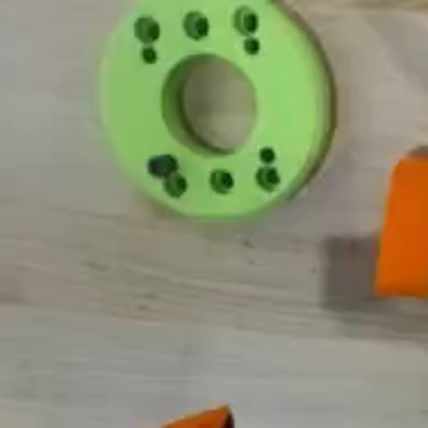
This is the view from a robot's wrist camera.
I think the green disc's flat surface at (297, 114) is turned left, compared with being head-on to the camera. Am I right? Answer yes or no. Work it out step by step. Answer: Normal (right, down, forward): (-0.30, 0.16, -0.94)
Result: Yes
